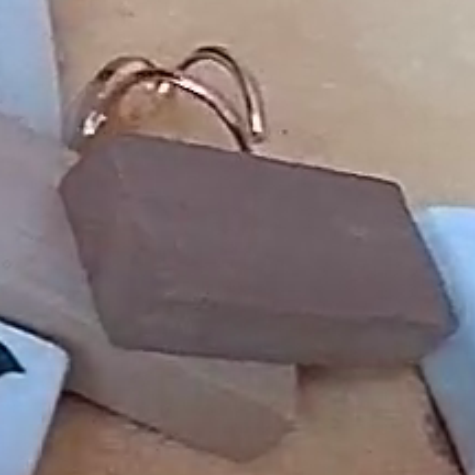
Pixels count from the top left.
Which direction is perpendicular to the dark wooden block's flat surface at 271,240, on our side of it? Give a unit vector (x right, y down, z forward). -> x=0.58, y=-0.51, z=-0.63
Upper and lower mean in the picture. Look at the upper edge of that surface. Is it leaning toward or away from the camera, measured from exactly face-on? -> Away
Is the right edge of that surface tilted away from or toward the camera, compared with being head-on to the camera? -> Away
